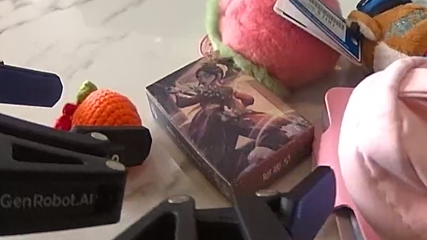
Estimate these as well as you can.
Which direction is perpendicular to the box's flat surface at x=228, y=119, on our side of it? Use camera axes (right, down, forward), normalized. (-0.12, -0.69, -0.72)
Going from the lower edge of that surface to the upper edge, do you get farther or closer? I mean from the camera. Farther
